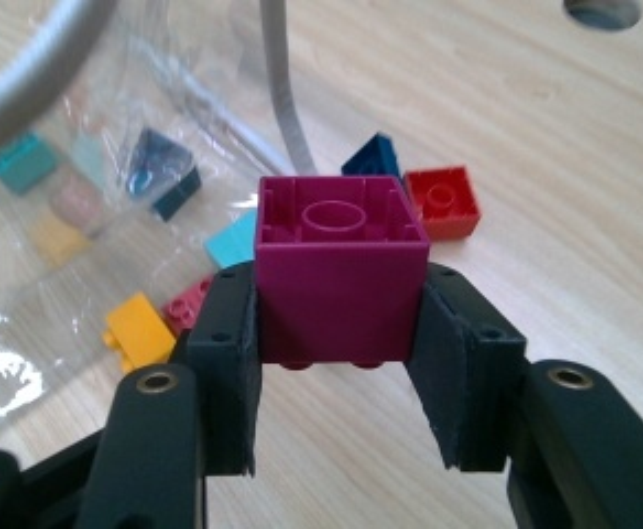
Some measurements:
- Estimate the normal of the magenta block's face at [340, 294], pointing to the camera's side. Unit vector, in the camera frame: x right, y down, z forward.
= [0.04, 0.47, -0.88]
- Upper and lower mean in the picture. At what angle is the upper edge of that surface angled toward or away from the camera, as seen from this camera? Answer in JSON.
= {"direction": "toward", "degrees": 32}
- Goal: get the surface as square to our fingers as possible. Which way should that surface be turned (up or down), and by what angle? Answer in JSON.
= {"turn": "up", "degrees": 10}
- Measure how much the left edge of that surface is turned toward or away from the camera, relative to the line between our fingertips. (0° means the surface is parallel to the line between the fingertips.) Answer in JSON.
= {"direction": "away", "degrees": 1}
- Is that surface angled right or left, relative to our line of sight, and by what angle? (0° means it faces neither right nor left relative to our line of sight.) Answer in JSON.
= {"direction": "right", "degrees": 5}
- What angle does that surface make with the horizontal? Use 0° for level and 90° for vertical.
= 55°
